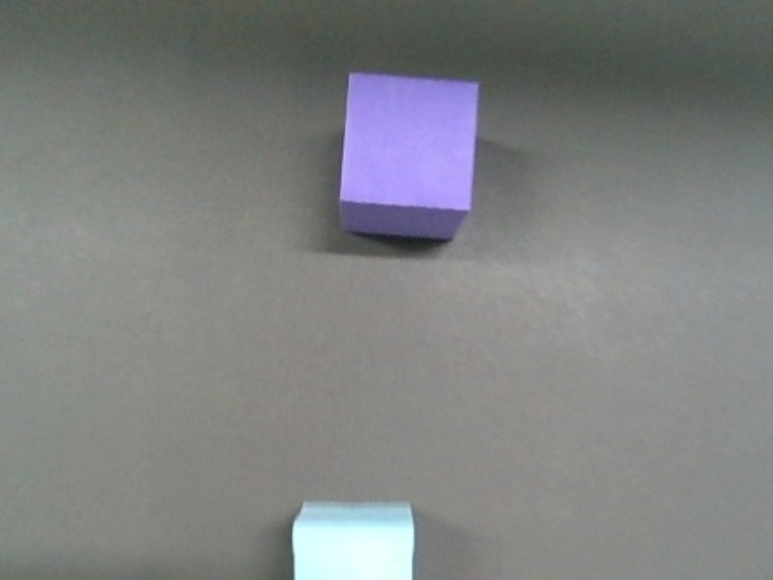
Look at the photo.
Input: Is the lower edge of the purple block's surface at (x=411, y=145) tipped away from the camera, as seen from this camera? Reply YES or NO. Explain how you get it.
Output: Normal (right, down, forward): (0.03, -0.15, -0.99)
Result: NO
